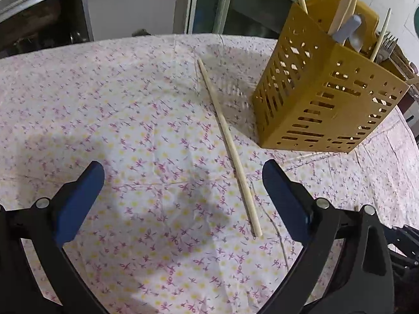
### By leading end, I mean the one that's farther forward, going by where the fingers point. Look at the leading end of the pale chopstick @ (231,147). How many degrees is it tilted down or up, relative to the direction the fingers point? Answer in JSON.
{"direction": "up", "degrees": 38}

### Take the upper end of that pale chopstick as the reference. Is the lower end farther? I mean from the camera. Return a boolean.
false

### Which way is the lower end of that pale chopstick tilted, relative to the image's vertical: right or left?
right

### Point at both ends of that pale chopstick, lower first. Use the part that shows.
(259,237) and (198,57)

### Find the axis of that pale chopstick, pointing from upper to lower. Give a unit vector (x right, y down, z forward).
x=0.26, y=0.90, z=-0.35

